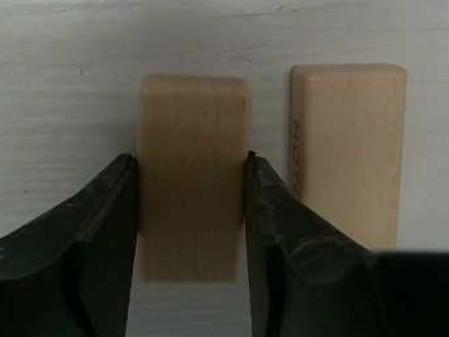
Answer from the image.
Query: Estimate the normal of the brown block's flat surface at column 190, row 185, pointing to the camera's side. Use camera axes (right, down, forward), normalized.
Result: (0.08, 0.32, -0.94)
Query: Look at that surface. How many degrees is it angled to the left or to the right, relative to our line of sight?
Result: 1 deg right
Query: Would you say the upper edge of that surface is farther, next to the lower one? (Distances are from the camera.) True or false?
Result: False
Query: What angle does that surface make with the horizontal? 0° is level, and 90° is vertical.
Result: 2 deg
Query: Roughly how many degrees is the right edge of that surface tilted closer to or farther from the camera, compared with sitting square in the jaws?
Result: 4 deg farther
